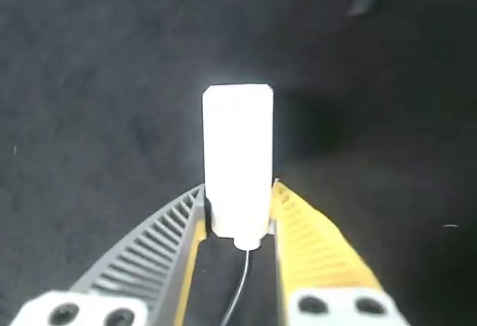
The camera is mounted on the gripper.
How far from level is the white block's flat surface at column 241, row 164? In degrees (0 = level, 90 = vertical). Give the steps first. Normal (right, down, forward): [-0.02, 0.27, -0.96]
Up: [-0.17, 0.28, -0.94]
Result: 9 degrees
